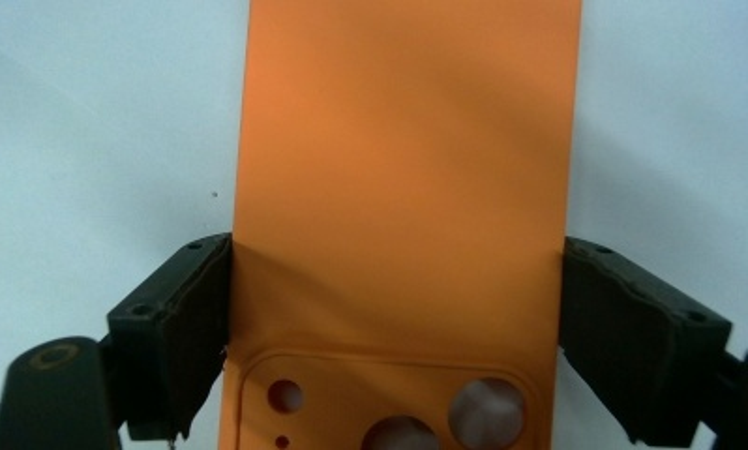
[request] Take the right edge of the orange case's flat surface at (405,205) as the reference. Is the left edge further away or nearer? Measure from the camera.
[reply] Nearer
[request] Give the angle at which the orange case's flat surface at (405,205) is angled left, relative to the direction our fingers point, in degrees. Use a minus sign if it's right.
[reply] -1
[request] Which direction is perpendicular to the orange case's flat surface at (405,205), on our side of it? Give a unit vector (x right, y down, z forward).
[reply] (0.08, 0.01, -1.00)
